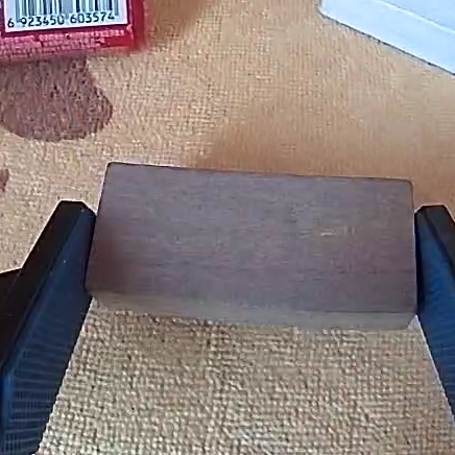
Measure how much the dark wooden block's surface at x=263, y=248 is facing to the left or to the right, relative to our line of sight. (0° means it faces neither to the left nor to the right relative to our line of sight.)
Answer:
1 degree to the left.
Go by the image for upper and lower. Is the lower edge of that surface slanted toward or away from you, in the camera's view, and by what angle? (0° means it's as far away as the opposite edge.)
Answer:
17 degrees toward me.
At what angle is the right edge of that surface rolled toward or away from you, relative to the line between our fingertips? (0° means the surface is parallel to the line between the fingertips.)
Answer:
3 degrees toward me.
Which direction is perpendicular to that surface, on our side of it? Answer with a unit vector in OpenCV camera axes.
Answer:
[-0.07, -0.32, -0.95]
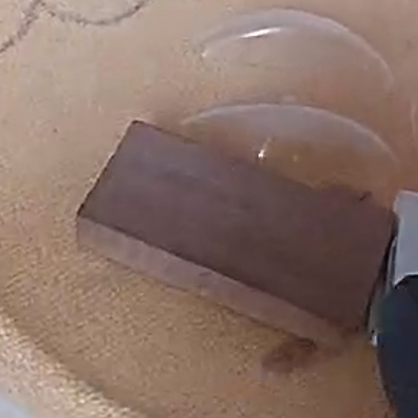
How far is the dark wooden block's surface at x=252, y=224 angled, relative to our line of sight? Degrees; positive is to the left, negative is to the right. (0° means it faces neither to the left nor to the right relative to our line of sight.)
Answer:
-11
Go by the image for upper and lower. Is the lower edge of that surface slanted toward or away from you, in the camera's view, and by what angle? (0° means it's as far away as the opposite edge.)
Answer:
29 degrees toward me.
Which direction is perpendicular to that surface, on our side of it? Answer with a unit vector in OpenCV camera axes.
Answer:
[0.12, -0.50, -0.86]
